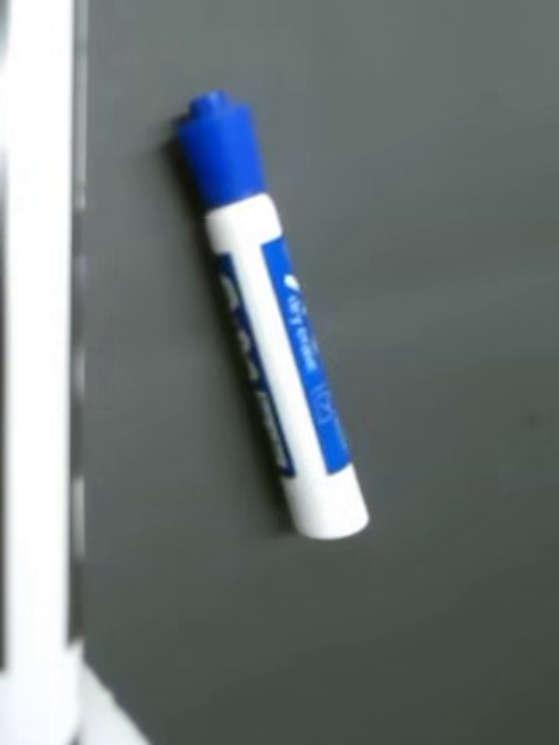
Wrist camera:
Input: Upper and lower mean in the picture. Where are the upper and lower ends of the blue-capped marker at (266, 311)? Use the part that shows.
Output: (205, 94) and (331, 540)
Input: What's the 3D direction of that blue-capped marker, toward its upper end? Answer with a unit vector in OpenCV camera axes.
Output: (-0.23, -0.94, -0.26)
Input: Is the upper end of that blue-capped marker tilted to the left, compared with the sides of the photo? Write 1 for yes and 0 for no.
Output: 1
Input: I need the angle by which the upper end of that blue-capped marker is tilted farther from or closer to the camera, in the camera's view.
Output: closer to the camera by 12 degrees
